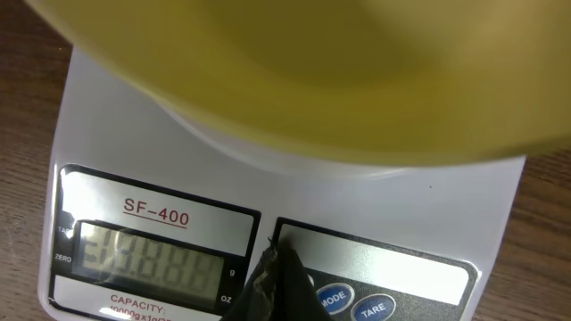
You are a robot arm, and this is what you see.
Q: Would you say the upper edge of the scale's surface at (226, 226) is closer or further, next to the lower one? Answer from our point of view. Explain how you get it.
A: Normal (right, down, forward): [-0.05, 0.15, -0.99]
Result: closer
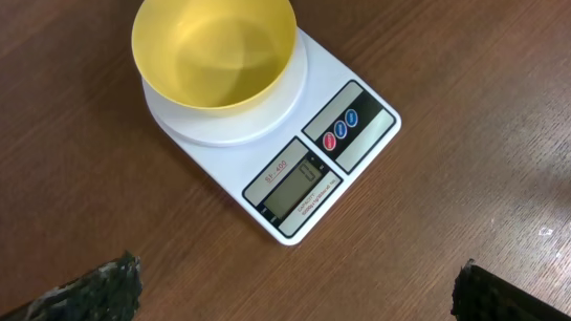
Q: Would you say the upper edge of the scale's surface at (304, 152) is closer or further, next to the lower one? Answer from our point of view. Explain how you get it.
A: Normal (right, down, forward): [0.04, -0.17, -0.99]
Result: further
